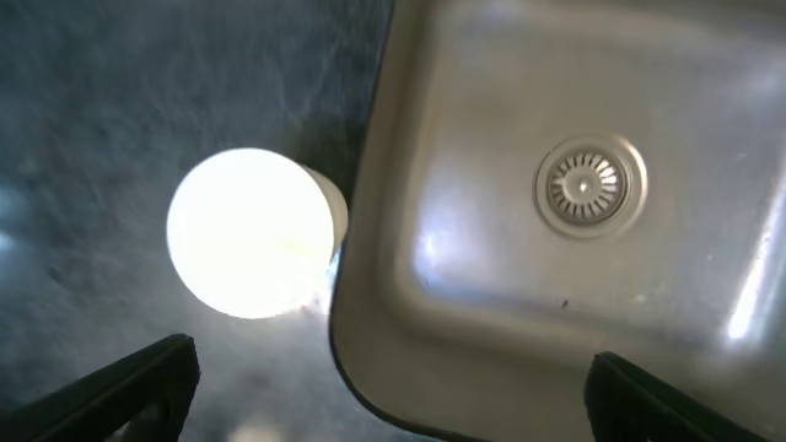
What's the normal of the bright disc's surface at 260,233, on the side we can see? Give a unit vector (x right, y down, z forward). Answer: (-0.03, 0.09, -1.00)
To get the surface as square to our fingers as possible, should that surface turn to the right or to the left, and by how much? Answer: turn it right by 1°
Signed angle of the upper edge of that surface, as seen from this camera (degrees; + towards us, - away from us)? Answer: 7
